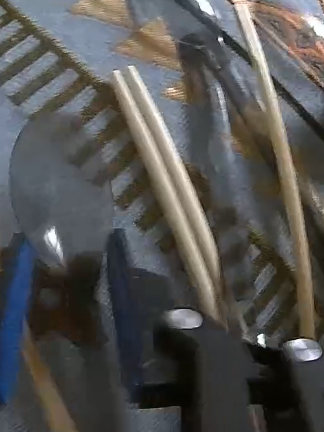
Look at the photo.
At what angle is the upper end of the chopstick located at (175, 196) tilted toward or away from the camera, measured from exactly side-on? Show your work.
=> Ends: upper (122, 67); lower (222, 325)
Axis, lower to upper (right, down, forward): x=-0.36, y=-0.93, z=0.05
Result: Away by 6 degrees.
